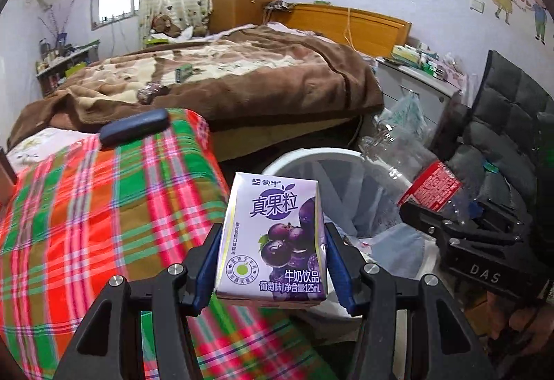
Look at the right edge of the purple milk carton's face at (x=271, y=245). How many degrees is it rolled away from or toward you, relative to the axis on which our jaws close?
5° away from me
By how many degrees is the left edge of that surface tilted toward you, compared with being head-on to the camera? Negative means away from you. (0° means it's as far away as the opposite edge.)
5
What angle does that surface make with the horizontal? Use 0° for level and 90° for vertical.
7°
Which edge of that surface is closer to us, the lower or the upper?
the lower edge
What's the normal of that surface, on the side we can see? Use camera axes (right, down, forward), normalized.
(0.10, -0.59, -0.80)
